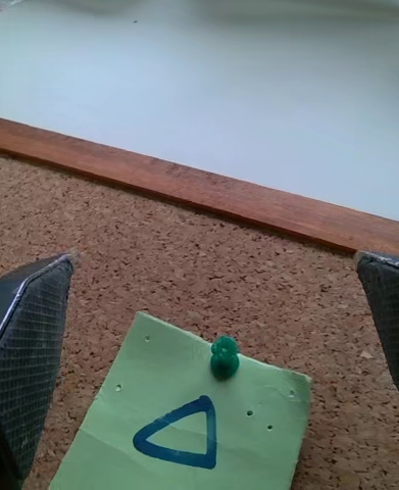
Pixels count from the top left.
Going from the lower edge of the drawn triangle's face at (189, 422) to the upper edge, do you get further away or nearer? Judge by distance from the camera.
further away
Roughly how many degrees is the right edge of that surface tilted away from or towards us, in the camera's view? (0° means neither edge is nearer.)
1 deg away
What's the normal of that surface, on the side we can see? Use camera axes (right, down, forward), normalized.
[0.04, -0.58, -0.81]
